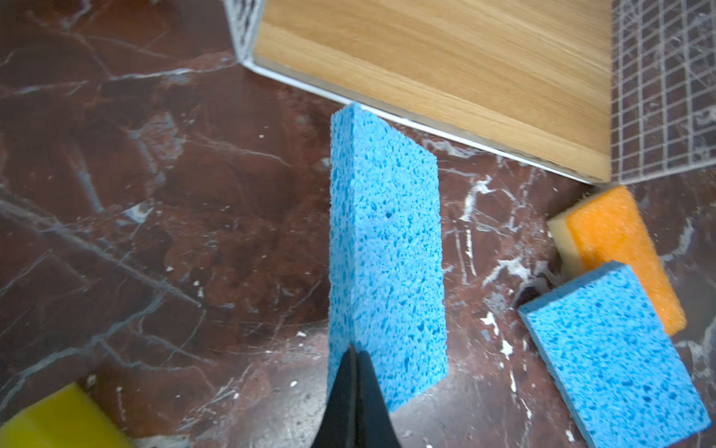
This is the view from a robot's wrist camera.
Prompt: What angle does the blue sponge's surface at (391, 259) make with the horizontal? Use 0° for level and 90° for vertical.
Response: 29°.

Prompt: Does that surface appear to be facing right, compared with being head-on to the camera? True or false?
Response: True.

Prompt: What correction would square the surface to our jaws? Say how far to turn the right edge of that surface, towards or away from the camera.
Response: Turn it towards the camera by 42°.

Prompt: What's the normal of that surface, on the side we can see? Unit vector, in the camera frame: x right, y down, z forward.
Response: [0.69, -0.12, -0.72]

